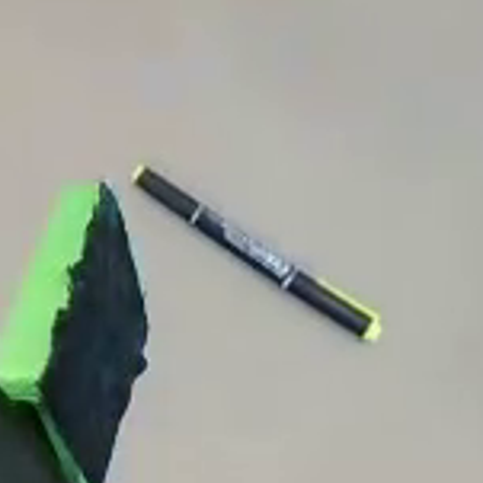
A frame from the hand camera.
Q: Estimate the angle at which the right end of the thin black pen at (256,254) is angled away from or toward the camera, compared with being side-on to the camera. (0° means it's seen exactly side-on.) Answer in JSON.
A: {"direction": "toward", "degrees": 2}
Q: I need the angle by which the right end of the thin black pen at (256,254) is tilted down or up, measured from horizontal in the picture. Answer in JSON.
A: {"direction": "down", "degrees": 34}
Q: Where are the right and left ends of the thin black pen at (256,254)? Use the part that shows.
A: (379,333) and (135,172)
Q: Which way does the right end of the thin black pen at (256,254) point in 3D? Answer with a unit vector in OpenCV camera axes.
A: x=0.83, y=0.56, z=-0.06
